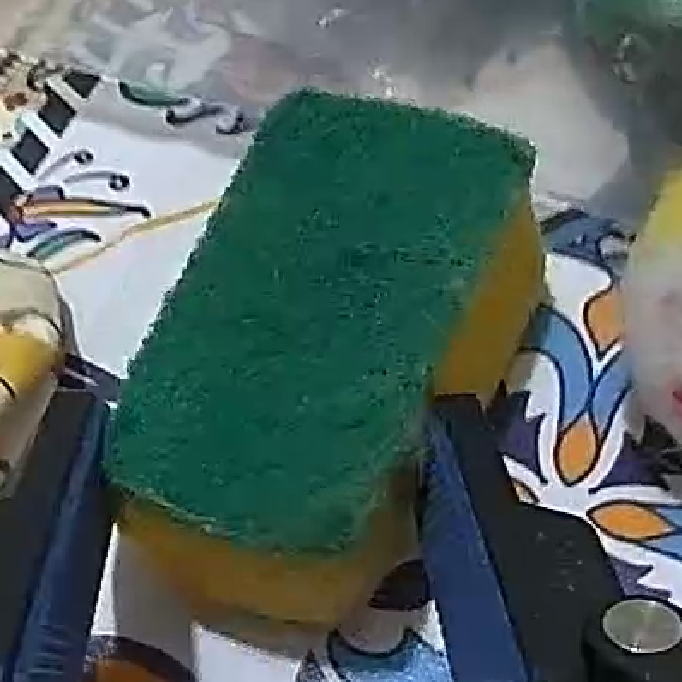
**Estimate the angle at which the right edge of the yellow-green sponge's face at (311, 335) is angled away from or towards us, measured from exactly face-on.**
7° towards

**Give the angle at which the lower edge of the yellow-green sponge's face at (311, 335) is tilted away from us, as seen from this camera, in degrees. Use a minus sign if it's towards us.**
-27

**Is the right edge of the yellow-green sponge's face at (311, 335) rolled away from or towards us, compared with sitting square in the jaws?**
Towards

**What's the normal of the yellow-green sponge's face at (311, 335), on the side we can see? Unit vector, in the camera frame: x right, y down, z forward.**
[-0.08, -0.45, -0.89]

